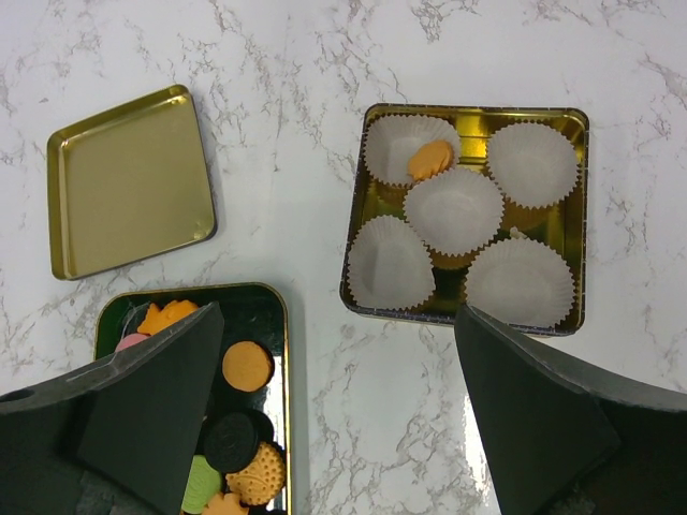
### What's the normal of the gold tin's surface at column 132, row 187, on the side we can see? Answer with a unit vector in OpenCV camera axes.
[-0.19, -0.22, -0.96]

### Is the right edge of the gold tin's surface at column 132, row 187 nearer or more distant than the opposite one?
Nearer.

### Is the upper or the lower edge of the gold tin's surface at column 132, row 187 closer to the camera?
Lower.

